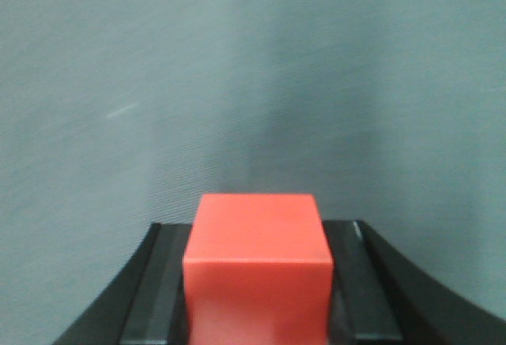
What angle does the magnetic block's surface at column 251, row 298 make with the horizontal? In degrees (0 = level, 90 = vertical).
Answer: 30°
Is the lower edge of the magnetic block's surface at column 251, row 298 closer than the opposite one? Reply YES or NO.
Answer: NO
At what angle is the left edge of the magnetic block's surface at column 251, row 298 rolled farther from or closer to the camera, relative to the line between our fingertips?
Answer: 3° closer
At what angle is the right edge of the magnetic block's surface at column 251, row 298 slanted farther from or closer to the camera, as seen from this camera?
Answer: 4° farther
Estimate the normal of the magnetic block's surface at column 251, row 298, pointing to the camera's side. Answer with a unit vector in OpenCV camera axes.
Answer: (0.06, 0.37, -0.93)
